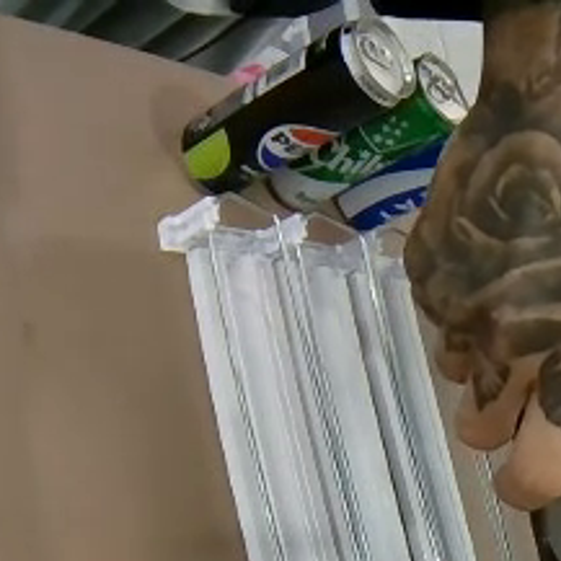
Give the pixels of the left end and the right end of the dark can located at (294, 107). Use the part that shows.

(190, 175) and (402, 45)

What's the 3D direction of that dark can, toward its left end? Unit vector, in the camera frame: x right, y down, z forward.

[-0.72, 0.38, 0.59]

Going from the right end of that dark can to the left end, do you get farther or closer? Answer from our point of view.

Farther.

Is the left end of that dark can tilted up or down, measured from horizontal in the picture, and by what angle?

Down by 31 deg.

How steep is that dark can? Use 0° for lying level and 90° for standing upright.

87 deg.

